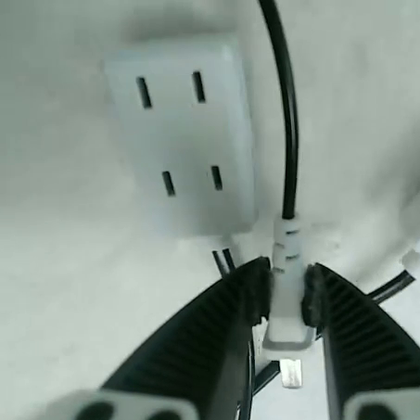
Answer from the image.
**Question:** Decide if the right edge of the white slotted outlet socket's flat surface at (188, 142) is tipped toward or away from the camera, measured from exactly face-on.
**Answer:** Toward

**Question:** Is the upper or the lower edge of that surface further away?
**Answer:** Lower

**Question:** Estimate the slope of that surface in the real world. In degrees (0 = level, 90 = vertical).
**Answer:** 2 deg

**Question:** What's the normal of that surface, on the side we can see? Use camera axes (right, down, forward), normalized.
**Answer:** [-0.12, 0.41, -0.90]

